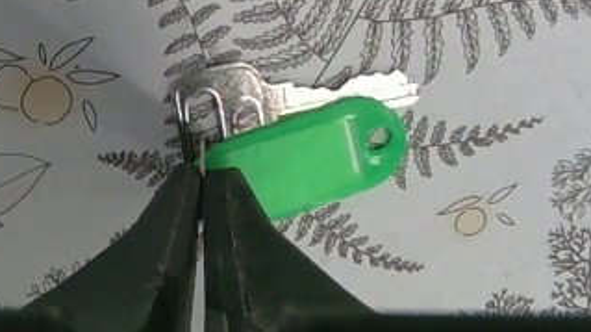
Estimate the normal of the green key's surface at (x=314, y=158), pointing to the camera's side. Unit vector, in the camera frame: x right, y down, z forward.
[0.23, 0.29, -0.93]
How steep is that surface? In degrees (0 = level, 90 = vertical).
4°.
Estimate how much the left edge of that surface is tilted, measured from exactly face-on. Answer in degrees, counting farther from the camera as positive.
-15
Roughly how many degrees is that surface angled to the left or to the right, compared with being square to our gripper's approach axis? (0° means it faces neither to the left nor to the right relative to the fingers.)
9° right.
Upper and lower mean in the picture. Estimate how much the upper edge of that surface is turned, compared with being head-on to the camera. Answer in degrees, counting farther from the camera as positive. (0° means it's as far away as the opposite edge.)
-17
